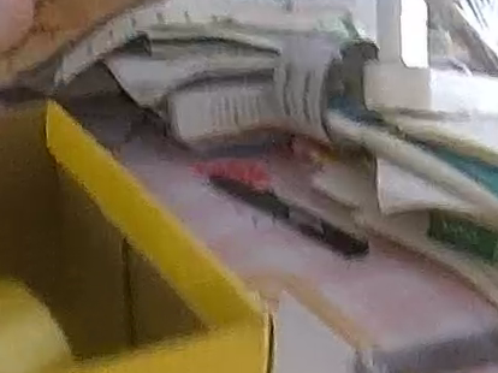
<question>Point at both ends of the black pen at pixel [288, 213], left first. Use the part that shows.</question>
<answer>[209, 175] and [367, 254]</answer>
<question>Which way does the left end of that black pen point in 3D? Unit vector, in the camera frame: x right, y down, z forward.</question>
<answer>(-0.68, -0.31, 0.66)</answer>
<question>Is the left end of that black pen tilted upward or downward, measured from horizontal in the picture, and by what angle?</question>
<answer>up by 27°</answer>
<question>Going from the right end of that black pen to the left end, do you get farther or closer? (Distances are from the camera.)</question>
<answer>farther</answer>
